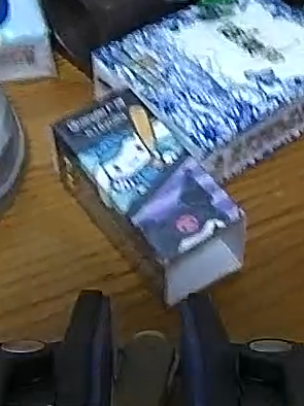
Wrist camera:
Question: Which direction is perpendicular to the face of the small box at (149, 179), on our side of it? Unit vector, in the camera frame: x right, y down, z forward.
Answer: (0.06, -0.53, -0.84)

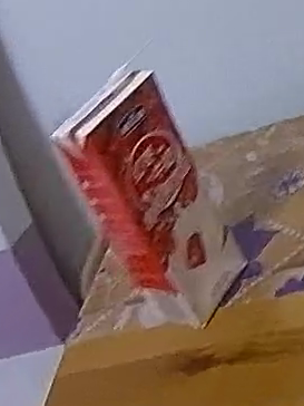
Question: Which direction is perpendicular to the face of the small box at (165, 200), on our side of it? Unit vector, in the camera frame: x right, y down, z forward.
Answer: (0.60, 0.03, -0.80)

